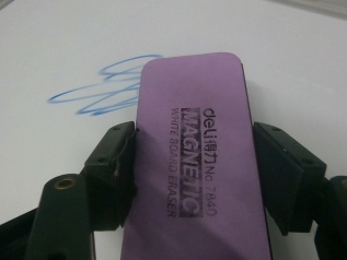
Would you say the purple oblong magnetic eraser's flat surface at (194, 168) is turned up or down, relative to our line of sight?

up

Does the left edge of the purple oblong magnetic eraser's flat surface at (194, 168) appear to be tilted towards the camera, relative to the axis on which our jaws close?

no

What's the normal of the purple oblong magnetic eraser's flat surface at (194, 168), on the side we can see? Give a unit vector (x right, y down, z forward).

[-0.14, -0.42, -0.90]

